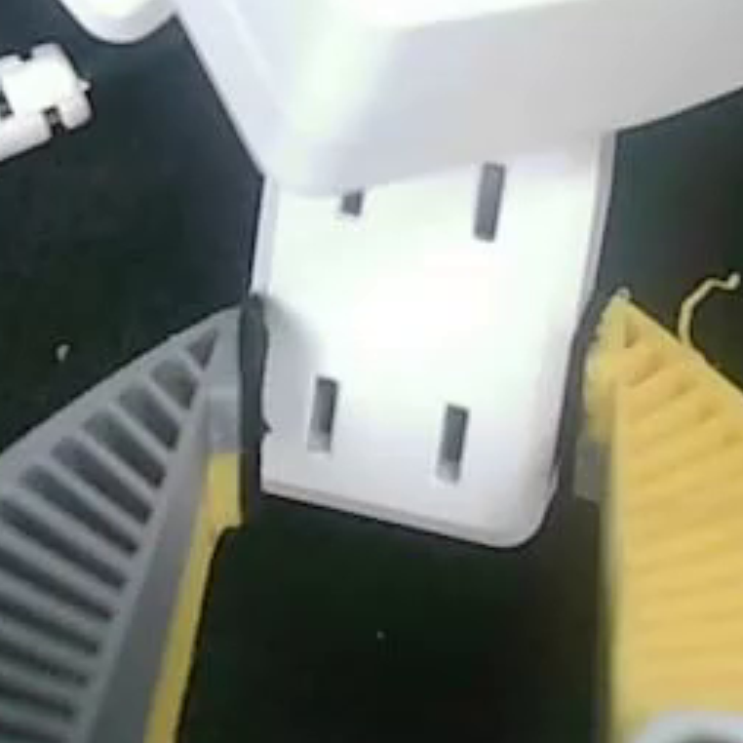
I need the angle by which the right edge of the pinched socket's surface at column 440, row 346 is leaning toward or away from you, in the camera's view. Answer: toward by 6 degrees
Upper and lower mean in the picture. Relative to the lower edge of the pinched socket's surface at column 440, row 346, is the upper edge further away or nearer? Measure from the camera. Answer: nearer
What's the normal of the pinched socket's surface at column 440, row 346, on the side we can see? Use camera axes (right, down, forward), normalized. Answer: x=-0.15, y=0.24, z=-0.96
